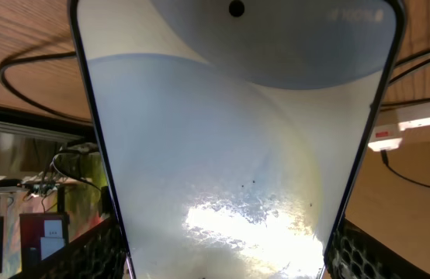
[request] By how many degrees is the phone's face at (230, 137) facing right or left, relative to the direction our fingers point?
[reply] left by 1°
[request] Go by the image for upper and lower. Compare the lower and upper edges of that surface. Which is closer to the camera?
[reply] upper
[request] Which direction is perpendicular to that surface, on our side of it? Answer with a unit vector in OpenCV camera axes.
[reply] x=-0.08, y=0.43, z=-0.90
